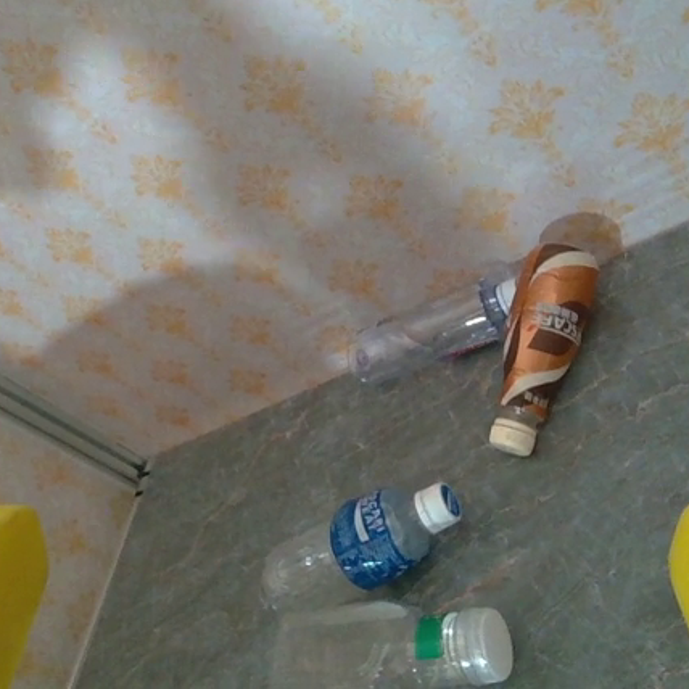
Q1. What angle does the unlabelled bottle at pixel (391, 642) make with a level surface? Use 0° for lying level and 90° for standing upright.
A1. 2°.

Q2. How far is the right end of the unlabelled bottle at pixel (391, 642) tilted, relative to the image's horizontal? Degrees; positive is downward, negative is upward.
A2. 1

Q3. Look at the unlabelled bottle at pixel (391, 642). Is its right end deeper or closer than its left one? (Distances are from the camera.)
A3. Closer.

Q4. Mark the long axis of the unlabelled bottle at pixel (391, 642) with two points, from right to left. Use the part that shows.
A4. (511, 644) and (273, 639)

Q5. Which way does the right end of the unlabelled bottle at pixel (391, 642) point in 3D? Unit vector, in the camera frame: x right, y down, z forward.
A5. [0.77, -0.24, -0.59]

